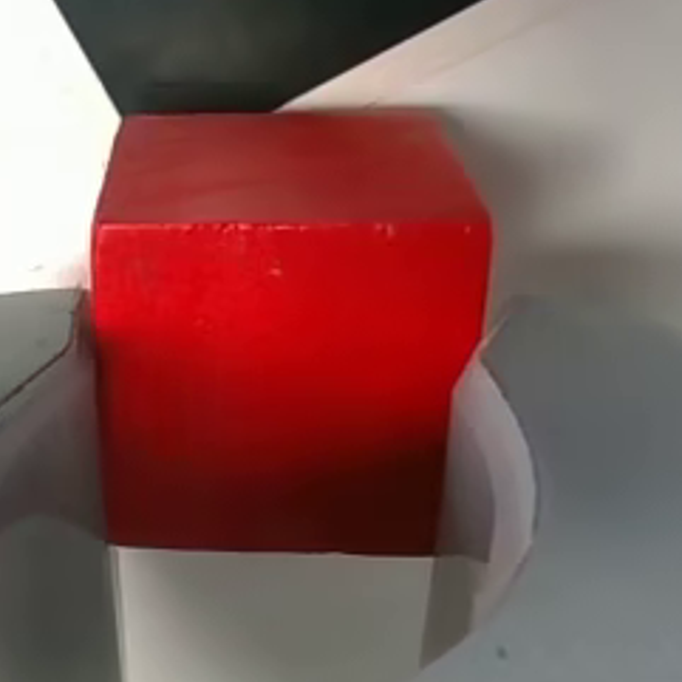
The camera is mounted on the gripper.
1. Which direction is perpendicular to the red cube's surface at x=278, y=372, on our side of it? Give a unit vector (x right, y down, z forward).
(0.04, 0.32, -0.95)
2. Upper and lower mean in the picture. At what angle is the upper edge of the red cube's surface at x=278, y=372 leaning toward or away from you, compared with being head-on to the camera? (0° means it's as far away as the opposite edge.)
20 degrees toward
